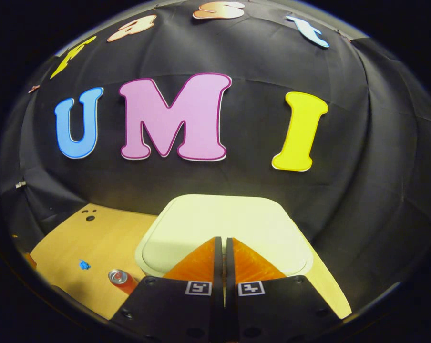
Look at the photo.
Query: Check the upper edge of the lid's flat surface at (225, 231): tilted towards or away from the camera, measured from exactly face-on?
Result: Away
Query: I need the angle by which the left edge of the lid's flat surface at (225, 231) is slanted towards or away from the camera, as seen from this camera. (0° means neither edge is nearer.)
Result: 5 degrees towards
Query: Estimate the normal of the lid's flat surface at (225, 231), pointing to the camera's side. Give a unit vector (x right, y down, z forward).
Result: x=0.04, y=-0.96, z=-0.27
